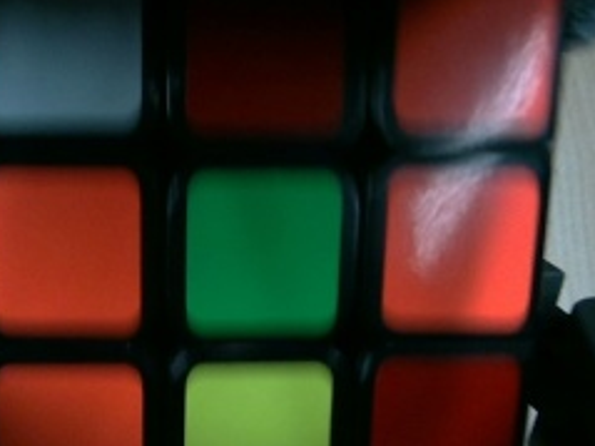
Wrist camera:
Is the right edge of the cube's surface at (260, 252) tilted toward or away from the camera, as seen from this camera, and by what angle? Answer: 8 deg away
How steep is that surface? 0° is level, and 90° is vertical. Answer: 37 deg
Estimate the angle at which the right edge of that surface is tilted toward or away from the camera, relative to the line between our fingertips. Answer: 1 deg toward
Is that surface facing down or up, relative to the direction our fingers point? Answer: up
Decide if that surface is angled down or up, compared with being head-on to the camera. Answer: down
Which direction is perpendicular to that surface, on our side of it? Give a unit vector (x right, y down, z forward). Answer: x=0.20, y=0.14, z=-0.97
